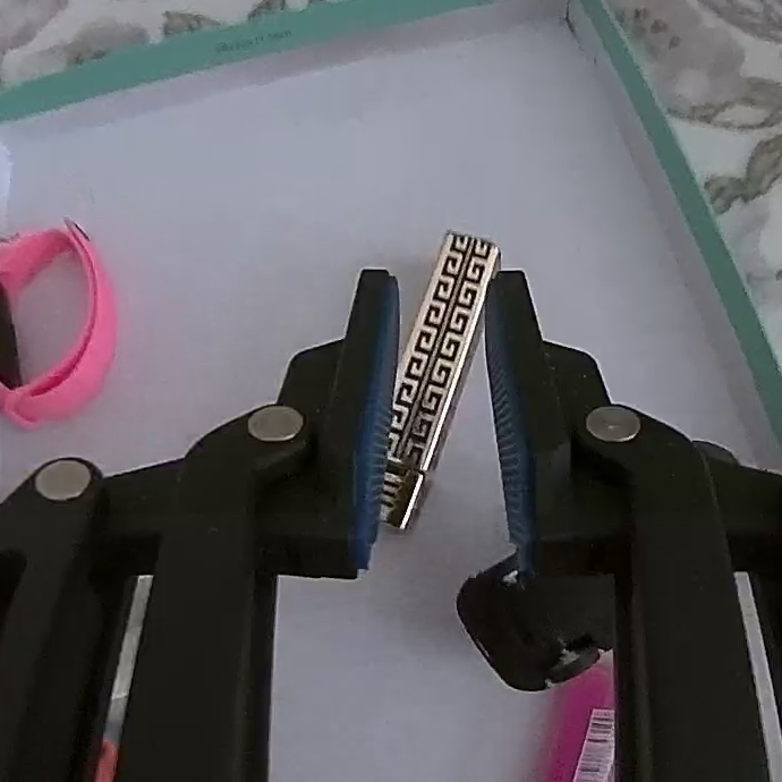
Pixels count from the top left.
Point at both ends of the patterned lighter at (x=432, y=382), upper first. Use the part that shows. (x=472, y=236) and (x=389, y=526)
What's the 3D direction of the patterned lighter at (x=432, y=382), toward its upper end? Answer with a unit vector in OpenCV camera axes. [0.28, -0.94, 0.21]
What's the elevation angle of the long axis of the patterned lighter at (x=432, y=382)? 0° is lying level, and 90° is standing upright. 1 degree
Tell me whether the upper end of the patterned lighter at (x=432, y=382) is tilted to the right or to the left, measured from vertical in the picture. to the right
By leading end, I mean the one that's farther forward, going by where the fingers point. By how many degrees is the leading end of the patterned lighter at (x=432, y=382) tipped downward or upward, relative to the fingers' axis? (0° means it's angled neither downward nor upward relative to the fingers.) upward by 38 degrees
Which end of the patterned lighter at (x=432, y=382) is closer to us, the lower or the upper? the lower end
